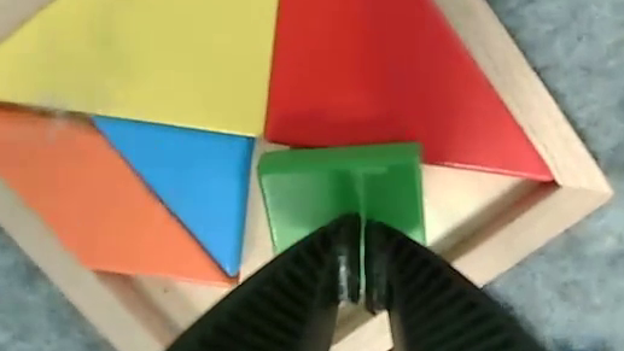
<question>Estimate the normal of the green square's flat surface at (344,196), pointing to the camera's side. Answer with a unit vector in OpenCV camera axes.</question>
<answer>x=-0.10, y=0.40, z=-0.91</answer>
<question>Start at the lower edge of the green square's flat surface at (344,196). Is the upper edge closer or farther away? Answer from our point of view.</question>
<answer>closer</answer>
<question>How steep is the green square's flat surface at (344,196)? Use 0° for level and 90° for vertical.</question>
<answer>8 degrees</answer>
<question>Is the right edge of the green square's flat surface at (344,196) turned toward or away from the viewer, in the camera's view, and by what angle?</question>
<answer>toward the viewer by 3 degrees</answer>
